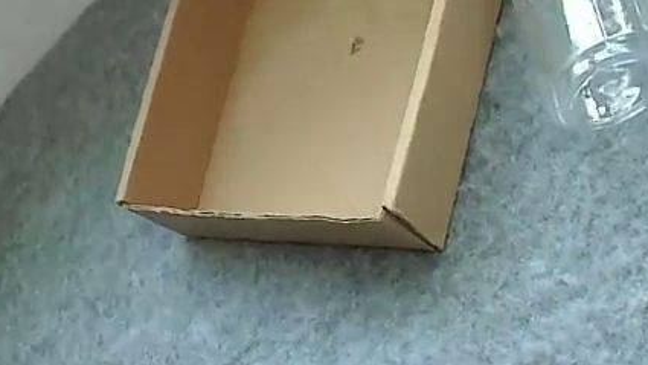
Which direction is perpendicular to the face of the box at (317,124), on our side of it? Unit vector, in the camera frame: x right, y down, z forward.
[-0.60, -0.39, -0.70]
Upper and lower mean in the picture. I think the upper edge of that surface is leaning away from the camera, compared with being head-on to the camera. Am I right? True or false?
true
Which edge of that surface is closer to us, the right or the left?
right
